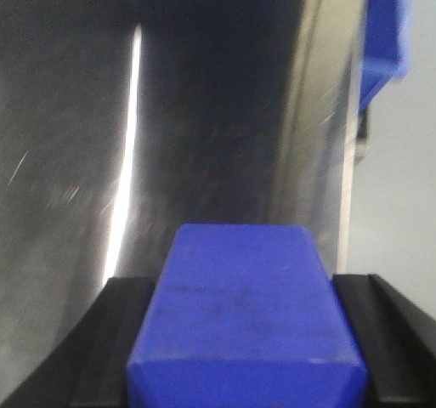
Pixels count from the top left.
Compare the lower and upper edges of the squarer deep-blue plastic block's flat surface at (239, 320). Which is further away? The upper edge.
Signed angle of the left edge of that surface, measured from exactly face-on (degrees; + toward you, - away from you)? 1
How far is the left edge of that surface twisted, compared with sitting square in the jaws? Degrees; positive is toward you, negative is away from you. 0
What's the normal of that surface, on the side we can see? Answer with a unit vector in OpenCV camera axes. x=0.00, y=-0.95, z=-0.31
